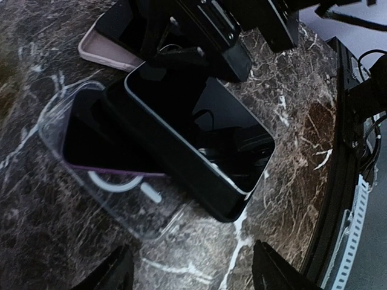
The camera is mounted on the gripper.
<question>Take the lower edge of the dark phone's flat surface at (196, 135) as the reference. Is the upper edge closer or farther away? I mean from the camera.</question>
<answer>farther away</answer>
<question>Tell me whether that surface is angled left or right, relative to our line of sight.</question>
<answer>right</answer>
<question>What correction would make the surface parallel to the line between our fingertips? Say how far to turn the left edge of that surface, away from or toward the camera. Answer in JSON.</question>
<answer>{"turn": "away", "degrees": 22}</answer>
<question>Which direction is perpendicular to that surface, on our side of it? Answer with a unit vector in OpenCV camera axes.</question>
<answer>x=0.38, y=-0.27, z=-0.88</answer>
